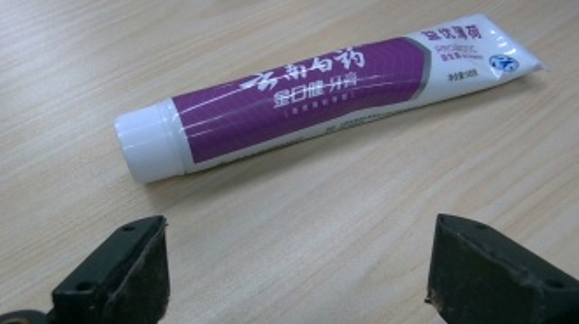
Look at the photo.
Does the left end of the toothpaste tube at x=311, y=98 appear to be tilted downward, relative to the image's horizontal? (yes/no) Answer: Yes.
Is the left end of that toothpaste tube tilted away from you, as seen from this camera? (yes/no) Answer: No.
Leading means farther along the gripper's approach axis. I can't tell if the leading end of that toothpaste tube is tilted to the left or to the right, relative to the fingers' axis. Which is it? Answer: To the right.
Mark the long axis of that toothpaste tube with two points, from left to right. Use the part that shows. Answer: x=123, y=154 and x=538, y=32
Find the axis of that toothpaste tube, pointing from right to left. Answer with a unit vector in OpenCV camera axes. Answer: (-0.89, 0.30, -0.34)
